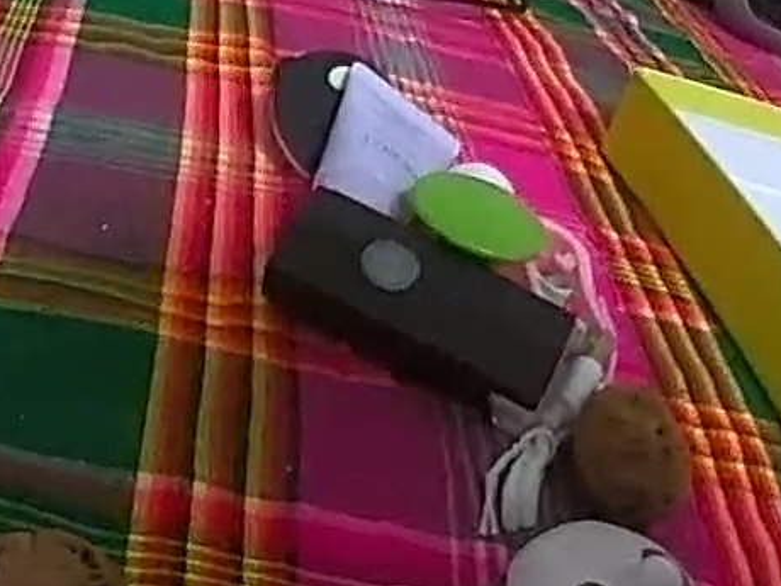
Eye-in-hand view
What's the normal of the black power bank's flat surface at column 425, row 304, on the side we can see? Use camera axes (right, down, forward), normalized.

[0.19, -0.58, -0.79]

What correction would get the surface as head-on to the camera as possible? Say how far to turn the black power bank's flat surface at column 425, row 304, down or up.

turn it down by 36 deg

